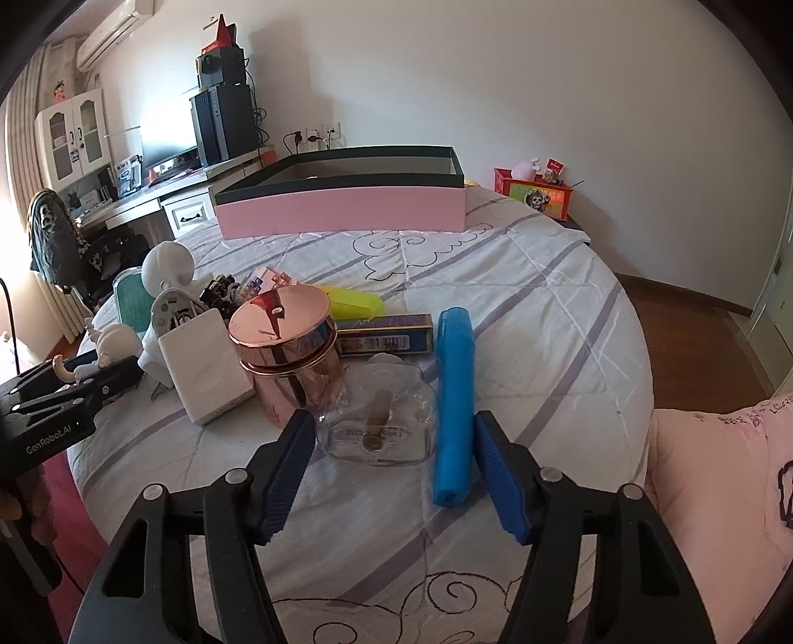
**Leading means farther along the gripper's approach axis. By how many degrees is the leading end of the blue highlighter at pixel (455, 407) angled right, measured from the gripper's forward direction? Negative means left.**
10

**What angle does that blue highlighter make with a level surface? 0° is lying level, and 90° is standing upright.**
1 degree.

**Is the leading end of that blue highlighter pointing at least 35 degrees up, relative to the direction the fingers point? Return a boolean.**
False

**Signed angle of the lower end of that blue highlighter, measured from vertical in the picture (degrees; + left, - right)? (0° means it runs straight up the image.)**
1

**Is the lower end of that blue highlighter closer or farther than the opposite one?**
Closer.

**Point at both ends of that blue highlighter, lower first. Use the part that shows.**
(450, 506) and (454, 307)

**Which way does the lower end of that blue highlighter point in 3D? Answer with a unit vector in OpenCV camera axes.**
x=-0.13, y=0.62, z=-0.78

